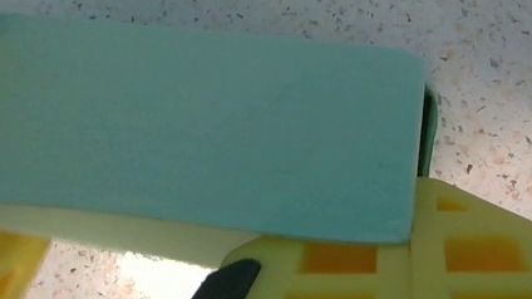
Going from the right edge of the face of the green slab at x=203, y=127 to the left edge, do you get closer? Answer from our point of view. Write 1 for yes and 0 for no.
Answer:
0
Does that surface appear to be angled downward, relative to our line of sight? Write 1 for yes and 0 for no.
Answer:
0
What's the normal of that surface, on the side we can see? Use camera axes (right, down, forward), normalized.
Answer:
[-0.20, -0.50, -0.84]
